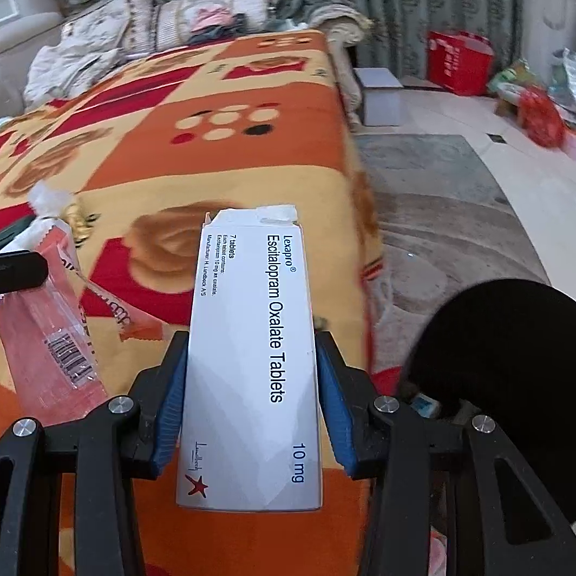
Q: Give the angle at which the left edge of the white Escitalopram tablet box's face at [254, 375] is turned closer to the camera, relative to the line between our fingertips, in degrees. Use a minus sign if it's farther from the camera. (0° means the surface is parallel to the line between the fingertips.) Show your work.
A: Normal (right, down, forward): x=0.04, y=-0.52, z=-0.85
Line between the fingertips: x=0.99, y=0.00, z=0.13
Result: -4
